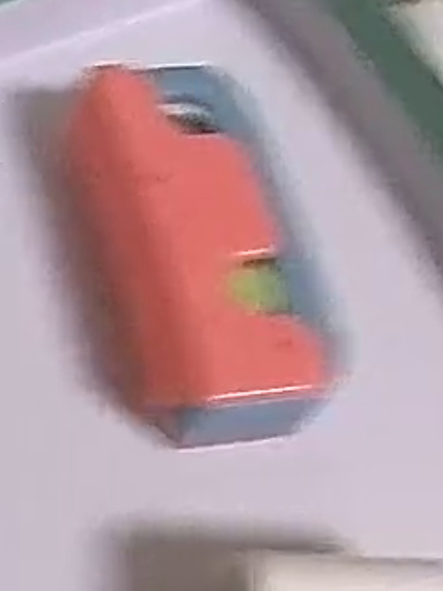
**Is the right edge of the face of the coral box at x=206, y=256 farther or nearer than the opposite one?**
Farther.

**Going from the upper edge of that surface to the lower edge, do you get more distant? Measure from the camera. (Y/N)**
N

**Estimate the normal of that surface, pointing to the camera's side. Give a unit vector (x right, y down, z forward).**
[0.35, -0.51, -0.79]

